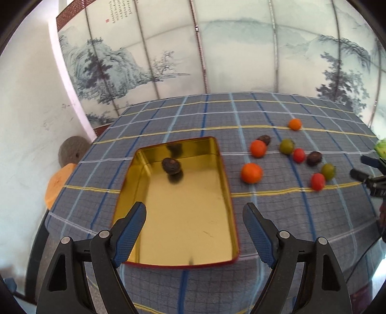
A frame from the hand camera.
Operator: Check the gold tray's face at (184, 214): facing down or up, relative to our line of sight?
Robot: Up.
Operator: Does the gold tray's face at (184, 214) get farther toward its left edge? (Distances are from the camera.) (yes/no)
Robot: Yes.
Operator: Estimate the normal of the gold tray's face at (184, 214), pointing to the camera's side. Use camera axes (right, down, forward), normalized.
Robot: (-0.17, -0.73, -0.66)
